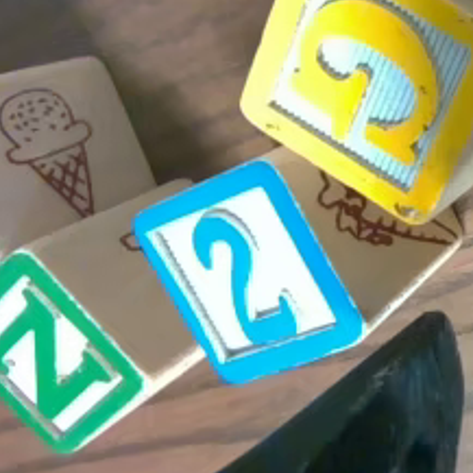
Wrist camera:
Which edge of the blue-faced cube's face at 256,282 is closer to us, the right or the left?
right
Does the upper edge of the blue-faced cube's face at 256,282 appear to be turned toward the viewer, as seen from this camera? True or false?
true
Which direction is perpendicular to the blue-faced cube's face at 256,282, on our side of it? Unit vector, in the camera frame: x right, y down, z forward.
(-0.67, 0.38, -0.64)
